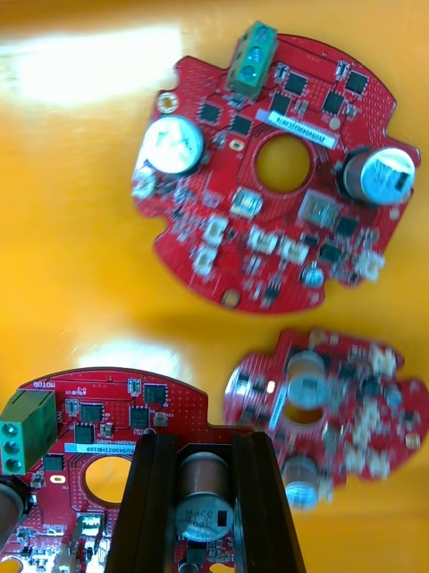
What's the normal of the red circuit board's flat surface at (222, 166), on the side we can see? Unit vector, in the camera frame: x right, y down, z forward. [0.02, 0.29, -0.96]
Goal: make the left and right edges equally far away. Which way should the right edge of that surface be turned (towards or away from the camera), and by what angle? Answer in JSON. {"turn": "towards", "degrees": 2}
